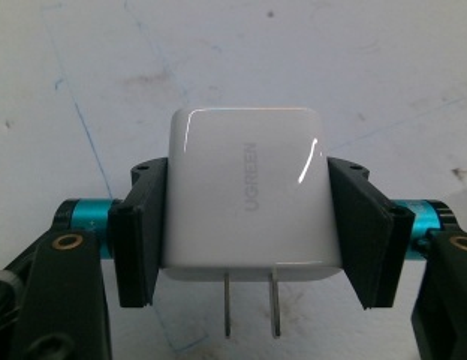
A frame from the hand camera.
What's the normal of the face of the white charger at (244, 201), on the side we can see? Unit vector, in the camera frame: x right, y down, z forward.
(0.06, -0.38, -0.92)
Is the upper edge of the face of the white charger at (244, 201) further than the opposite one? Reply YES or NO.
YES
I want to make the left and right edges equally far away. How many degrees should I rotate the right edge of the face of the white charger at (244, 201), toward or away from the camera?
Turn it 6° toward the camera.
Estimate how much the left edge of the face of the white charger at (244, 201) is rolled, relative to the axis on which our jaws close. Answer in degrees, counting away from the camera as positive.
-1
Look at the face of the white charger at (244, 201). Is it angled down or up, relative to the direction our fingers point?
Up.
